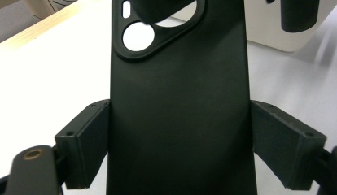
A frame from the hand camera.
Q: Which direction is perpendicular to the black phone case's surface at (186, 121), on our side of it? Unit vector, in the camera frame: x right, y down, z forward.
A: [-0.02, -0.04, -1.00]
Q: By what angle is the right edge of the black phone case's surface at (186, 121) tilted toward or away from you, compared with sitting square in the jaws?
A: 2 degrees toward me
